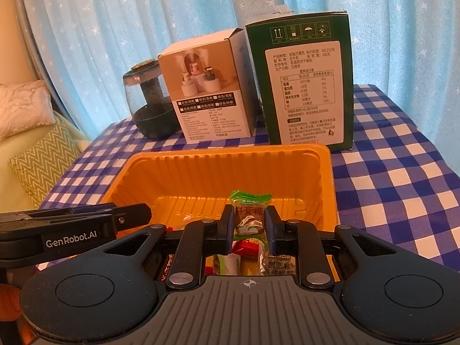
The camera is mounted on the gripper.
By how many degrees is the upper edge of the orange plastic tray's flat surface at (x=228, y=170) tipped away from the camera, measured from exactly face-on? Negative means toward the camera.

-32

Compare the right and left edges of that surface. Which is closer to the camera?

The right edge.

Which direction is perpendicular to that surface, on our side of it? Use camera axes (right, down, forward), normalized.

(-0.28, 0.52, -0.81)

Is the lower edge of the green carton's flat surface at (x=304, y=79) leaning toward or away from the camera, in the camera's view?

Away.

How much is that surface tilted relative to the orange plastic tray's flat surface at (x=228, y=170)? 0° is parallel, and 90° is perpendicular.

13 deg.

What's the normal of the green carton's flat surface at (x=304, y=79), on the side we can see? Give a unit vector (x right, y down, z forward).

(-0.09, 0.65, -0.76)

